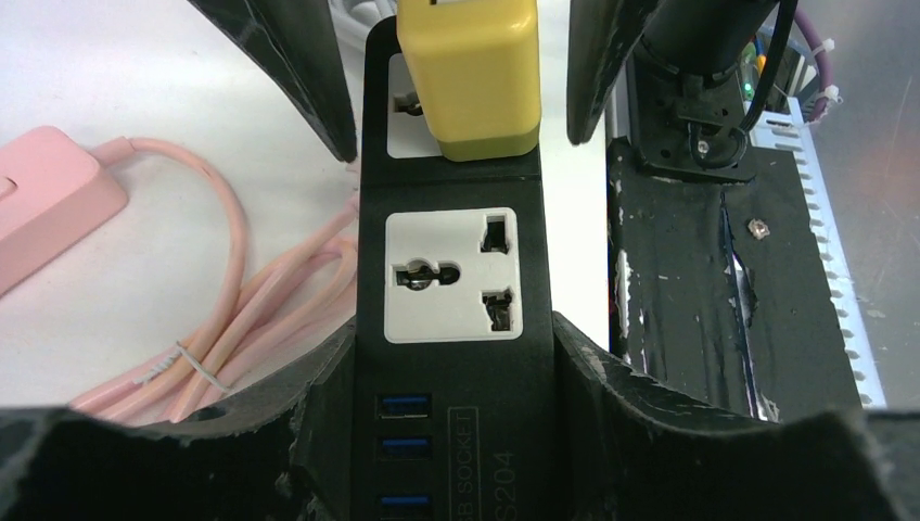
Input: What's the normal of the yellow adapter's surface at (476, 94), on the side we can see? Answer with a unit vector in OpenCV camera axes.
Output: [0.02, 0.95, -0.30]
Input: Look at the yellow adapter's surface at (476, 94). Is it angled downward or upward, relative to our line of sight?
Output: down
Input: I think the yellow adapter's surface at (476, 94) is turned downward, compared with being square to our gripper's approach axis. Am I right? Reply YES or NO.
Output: YES
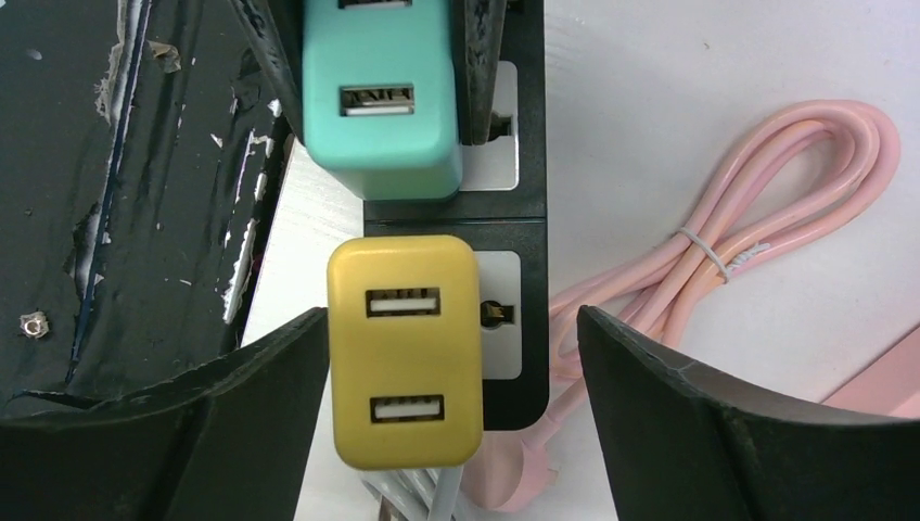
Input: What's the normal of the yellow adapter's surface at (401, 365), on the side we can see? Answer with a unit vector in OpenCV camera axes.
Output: [0.05, 0.01, -1.00]
